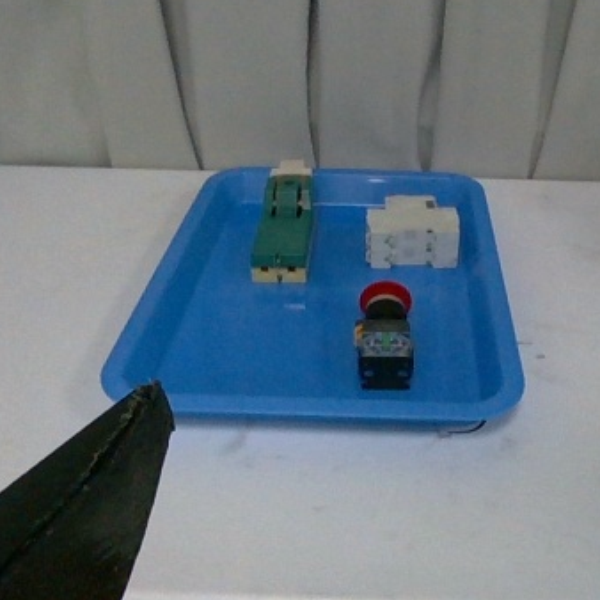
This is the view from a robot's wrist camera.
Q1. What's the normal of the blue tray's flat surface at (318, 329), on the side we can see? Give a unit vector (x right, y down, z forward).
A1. [-0.04, -0.81, -0.59]

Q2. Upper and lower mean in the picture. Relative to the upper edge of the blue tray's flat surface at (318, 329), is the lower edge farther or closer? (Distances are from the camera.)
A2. Closer.

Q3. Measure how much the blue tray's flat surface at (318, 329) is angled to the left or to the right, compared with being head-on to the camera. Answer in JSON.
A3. {"direction": "left", "degrees": 3}

